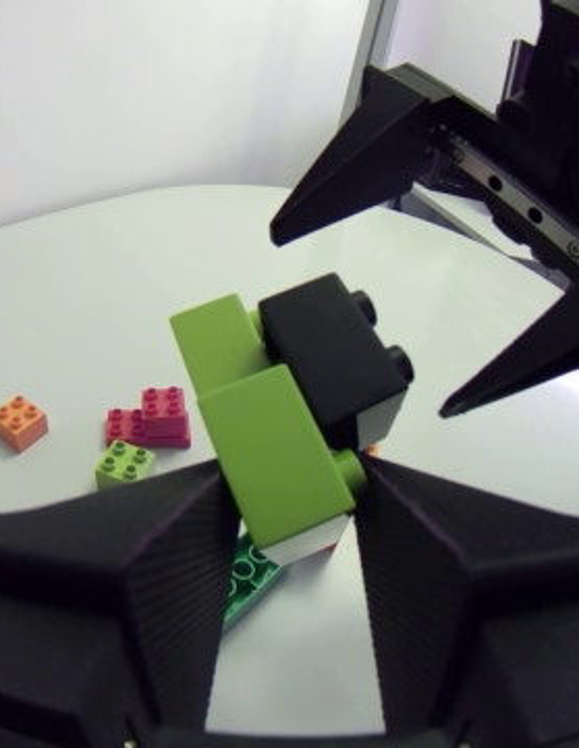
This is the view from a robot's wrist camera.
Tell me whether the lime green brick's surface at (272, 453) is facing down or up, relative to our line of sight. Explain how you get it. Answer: Normal (right, down, forward): [-0.09, -0.37, -0.92]
Result: Up
